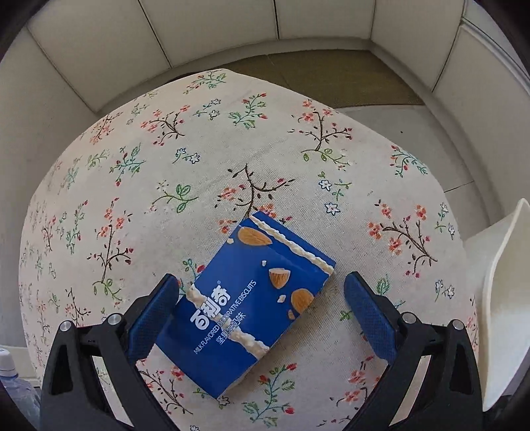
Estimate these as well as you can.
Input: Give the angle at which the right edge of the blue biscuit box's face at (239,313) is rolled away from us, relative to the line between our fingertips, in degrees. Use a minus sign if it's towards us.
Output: -6
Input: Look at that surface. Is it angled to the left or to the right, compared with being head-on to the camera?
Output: Left.
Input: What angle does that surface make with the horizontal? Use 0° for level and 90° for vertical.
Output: 1°.
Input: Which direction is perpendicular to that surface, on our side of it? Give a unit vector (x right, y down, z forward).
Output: (-0.09, -0.33, -0.94)
